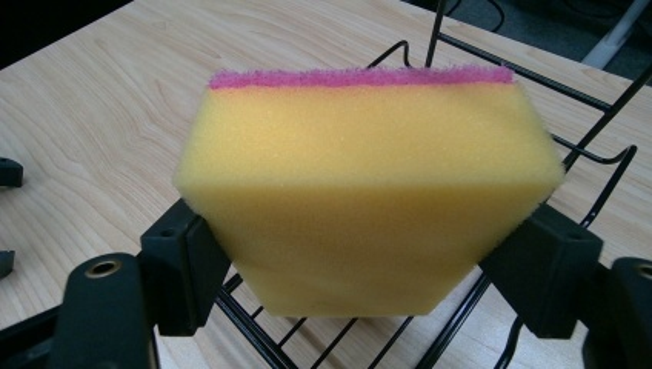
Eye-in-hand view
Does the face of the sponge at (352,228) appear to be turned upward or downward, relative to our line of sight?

Down

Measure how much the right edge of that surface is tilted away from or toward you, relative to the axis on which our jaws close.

Toward by 1 degree

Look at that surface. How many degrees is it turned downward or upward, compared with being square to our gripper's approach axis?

Down by 38 degrees

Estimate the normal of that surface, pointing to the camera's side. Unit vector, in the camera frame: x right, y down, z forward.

x=-0.02, y=0.83, z=-0.56

